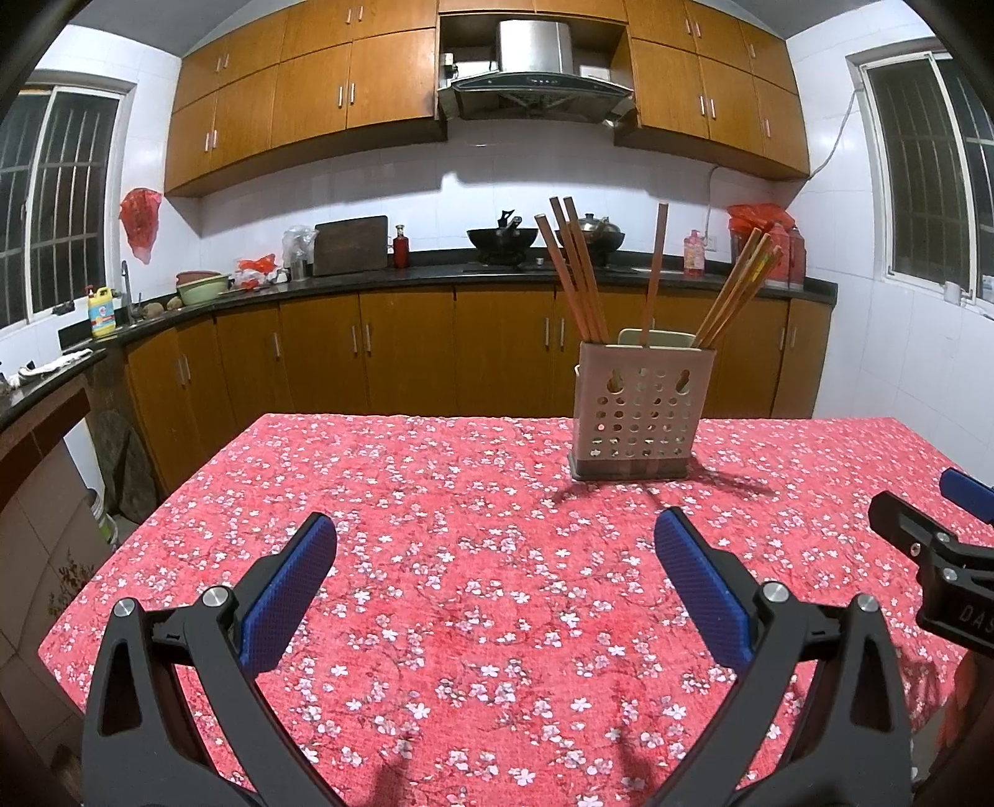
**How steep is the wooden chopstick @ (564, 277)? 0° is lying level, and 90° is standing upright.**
61°

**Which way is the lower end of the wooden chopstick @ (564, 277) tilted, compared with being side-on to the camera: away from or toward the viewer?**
Away from the viewer

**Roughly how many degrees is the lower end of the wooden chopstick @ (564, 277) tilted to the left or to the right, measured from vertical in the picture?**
To the right by 21°

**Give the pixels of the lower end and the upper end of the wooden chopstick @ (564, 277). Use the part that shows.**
(588, 341) and (539, 214)

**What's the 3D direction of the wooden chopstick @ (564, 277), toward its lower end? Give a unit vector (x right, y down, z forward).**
[0.40, 0.72, 0.57]

